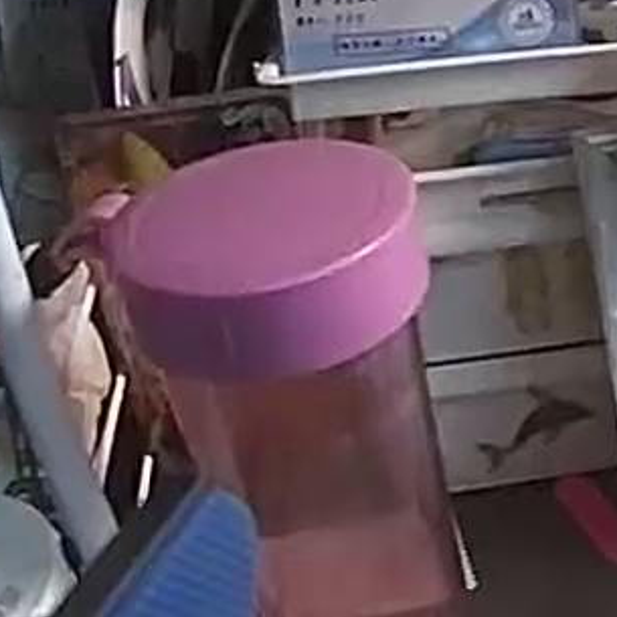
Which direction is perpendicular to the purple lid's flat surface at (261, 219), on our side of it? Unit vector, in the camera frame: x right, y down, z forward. x=-0.20, y=-0.82, z=-0.54
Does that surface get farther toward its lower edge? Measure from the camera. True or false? false
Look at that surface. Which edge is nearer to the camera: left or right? the right edge
